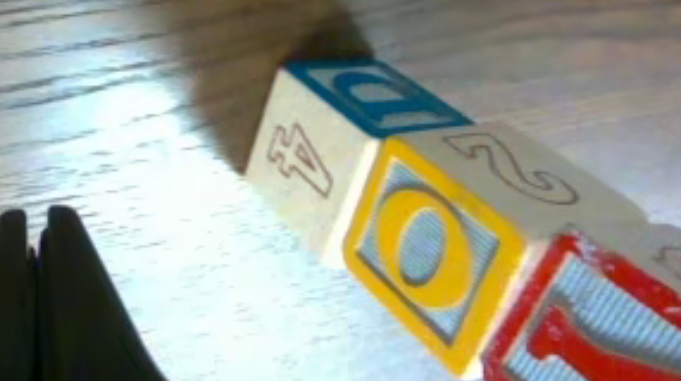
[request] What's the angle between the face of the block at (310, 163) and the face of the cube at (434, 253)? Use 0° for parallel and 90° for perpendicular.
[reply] 4 deg
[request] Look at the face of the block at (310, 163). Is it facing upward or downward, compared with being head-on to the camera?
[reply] downward
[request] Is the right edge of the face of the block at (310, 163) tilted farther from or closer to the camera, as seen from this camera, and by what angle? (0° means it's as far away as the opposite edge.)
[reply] closer to the camera by 48 deg
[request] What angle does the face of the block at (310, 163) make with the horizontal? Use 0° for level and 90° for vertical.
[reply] 89 deg
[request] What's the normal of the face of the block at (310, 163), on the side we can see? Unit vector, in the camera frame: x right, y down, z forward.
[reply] x=-0.72, y=0.14, z=-0.68
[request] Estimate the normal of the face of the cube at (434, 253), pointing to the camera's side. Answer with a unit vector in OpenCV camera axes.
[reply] x=-0.71, y=0.07, z=-0.70
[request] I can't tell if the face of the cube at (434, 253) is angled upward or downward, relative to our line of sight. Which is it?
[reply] downward
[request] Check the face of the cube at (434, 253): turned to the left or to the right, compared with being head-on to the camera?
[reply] to the left
